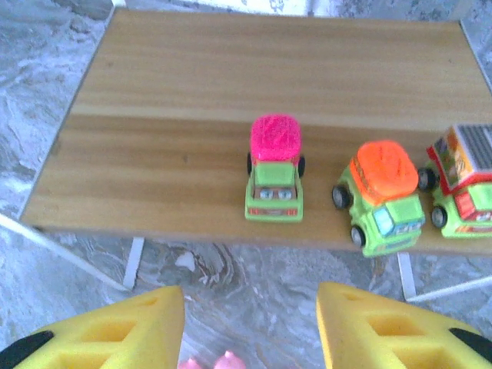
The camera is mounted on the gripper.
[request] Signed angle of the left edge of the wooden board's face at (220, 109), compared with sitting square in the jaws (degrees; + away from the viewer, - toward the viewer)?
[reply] -1
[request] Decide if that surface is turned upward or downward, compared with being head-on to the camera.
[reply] up
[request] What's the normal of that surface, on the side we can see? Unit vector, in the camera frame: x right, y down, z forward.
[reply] [0.00, -0.48, -0.88]
